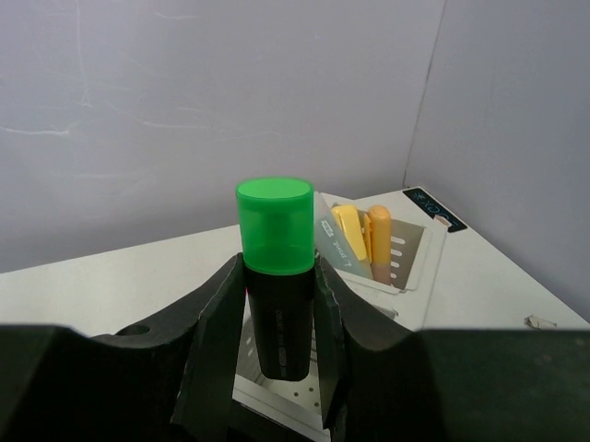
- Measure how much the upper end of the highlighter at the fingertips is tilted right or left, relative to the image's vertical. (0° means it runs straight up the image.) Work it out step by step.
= Ends: upper (273,177); lower (286,381)
Result: 4° left
